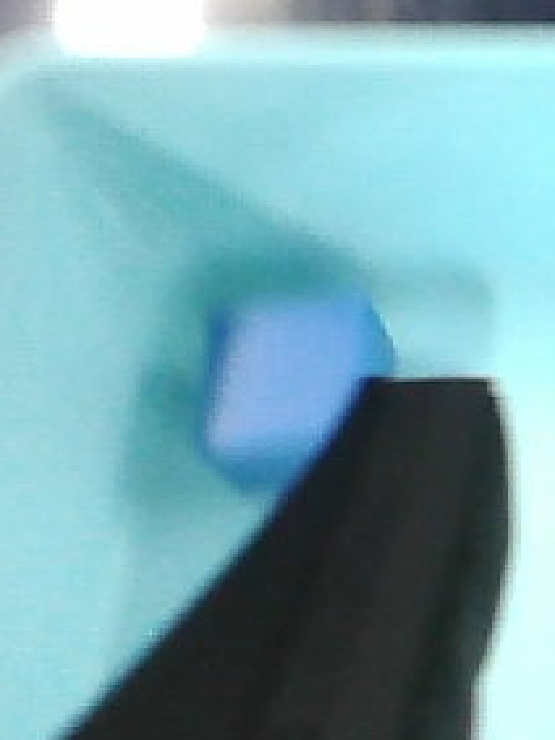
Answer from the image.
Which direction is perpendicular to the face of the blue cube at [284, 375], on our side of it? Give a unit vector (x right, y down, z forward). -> x=-0.26, y=-0.37, z=-0.89
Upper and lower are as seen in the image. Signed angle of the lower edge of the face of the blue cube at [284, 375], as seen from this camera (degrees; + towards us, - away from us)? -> 22
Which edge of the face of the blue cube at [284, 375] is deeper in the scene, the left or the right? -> the left edge
